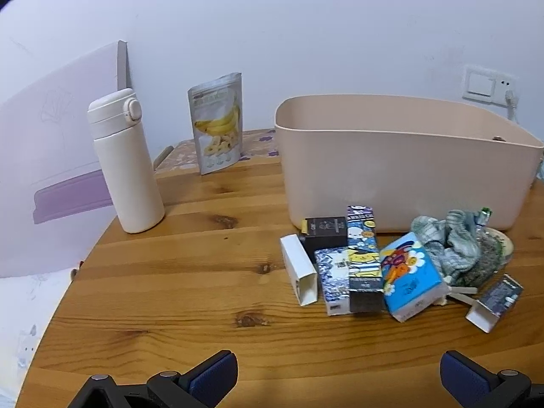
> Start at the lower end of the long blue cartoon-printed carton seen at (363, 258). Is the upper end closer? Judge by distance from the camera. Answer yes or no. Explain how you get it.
Ends: upper (359, 205); lower (367, 312)
Axis, lower to upper (right, down, forward): (0.17, -0.52, 0.84)
Result: No
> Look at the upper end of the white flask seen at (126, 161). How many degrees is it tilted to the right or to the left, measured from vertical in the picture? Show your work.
Ends: upper (113, 92); lower (145, 230)
Result: 13 degrees to the left
